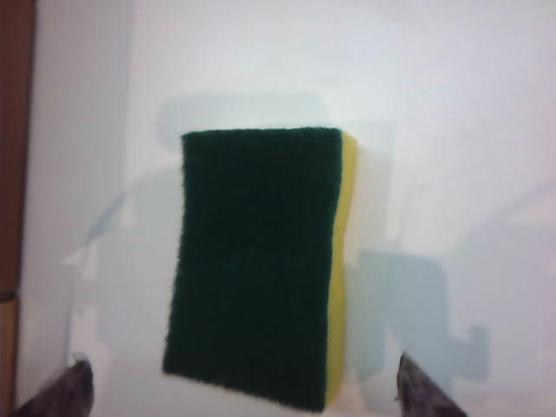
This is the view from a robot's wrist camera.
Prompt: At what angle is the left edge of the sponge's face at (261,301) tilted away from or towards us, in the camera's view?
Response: 25° away from us.

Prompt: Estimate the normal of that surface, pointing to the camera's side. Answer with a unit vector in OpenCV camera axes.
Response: [-0.38, -0.09, -0.92]

